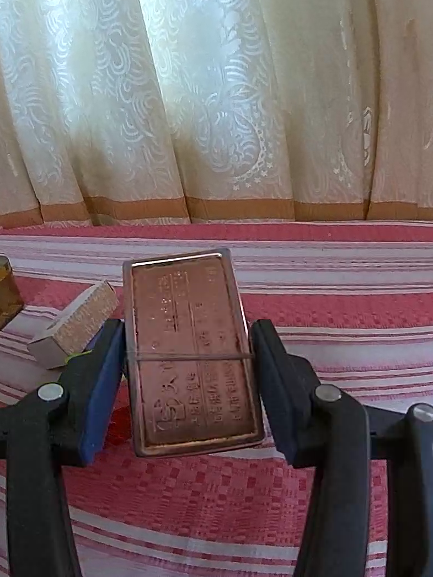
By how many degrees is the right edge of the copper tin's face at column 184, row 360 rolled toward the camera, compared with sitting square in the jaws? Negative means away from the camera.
3
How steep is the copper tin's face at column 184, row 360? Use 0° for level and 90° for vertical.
29 degrees
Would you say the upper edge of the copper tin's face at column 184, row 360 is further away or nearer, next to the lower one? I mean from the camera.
further away
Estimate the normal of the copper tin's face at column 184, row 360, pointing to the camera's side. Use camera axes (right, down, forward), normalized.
[0.03, -0.48, -0.88]
